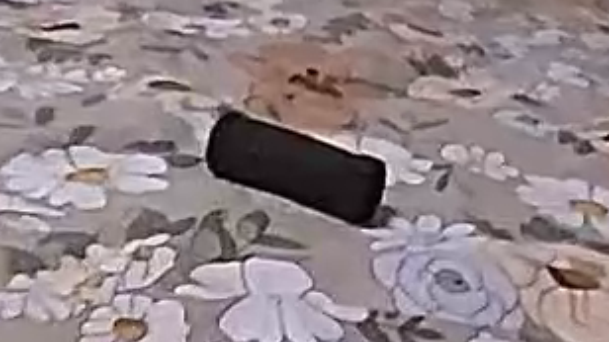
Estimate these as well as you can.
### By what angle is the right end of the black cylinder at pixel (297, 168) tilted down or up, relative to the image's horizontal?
down by 20 degrees

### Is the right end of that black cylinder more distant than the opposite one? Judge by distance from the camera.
no

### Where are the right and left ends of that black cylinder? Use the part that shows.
(387, 202) and (206, 136)

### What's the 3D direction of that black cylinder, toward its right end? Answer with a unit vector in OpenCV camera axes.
(0.91, 0.33, -0.26)

